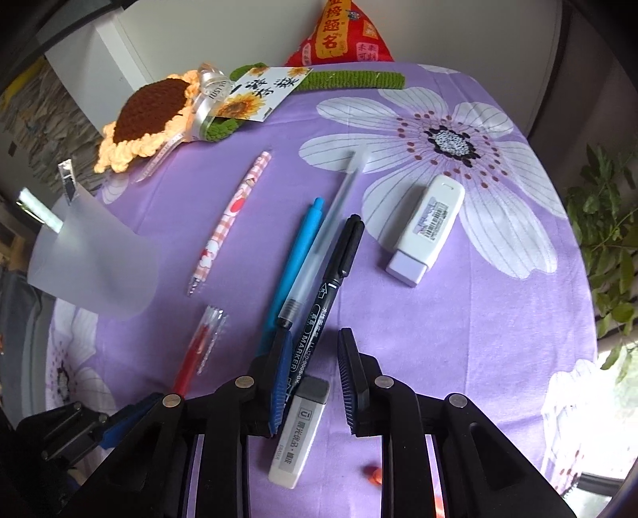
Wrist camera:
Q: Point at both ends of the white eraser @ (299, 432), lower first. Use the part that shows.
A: (279, 486) and (317, 377)
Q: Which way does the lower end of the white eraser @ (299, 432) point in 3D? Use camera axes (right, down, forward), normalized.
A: x=-0.29, y=0.88, z=-0.38
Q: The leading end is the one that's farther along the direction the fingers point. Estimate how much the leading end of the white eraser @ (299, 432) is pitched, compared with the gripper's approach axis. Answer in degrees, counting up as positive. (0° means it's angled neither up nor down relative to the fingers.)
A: 55
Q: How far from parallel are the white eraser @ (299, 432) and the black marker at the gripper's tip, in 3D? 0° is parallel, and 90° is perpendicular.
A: 5°
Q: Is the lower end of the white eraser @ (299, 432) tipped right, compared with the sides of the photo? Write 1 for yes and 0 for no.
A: 0
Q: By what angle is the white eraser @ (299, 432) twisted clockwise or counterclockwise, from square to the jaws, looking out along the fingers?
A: 20° clockwise
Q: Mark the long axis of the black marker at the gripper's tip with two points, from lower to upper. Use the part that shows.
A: (278, 414) and (357, 215)
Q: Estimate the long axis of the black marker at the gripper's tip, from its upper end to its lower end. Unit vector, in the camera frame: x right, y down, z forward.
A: x=-0.36, y=0.87, z=-0.34
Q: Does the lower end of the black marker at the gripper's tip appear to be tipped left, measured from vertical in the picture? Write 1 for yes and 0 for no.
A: 1
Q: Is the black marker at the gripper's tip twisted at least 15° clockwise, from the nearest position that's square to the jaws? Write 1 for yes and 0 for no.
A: 1
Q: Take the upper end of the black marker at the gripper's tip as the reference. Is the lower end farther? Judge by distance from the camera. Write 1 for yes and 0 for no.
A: 0
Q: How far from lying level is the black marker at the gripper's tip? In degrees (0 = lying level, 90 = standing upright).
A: 1°
